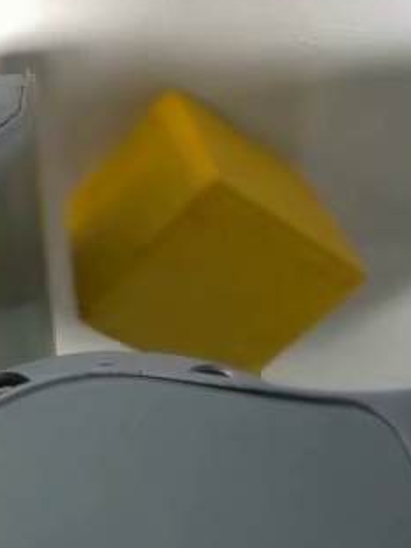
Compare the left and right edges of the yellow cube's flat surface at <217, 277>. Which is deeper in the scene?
Right
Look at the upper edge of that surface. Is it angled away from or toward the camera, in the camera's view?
Toward
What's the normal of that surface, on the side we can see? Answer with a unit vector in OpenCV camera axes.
[0.22, 0.58, -0.78]
